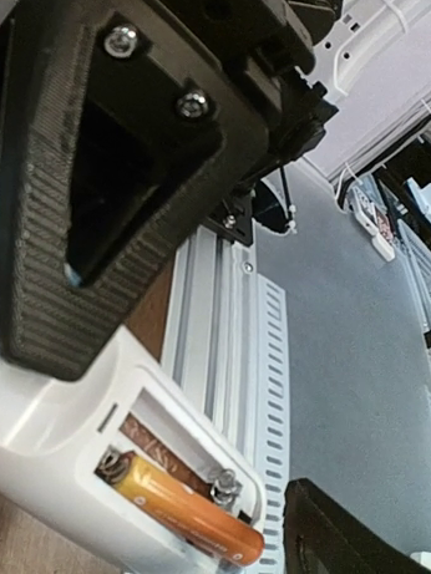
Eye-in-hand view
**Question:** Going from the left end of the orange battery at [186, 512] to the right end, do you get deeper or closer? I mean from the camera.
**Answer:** deeper

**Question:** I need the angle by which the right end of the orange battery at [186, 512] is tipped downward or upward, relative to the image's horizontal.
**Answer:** 33° down

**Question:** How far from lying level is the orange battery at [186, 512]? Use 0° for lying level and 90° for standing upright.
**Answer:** 2°

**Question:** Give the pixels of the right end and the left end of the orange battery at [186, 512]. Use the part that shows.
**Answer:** [259, 557] and [115, 463]

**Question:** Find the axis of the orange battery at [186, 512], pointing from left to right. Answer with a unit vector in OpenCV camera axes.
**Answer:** [0.70, 0.66, 0.28]

